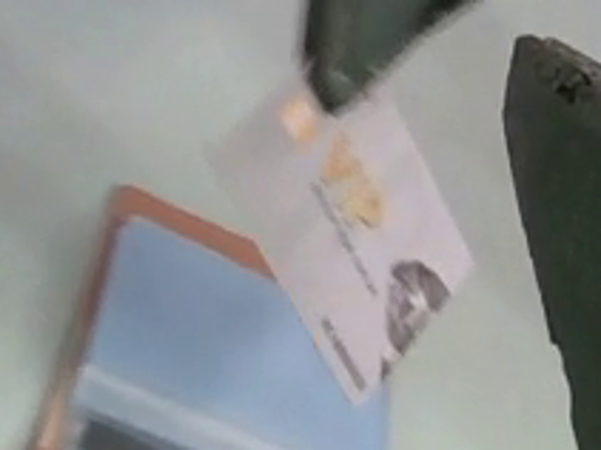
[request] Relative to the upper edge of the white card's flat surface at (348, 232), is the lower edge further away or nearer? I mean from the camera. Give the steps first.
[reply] Normal (right, down, forward): (0.66, 0.18, -0.73)
Result: Further away
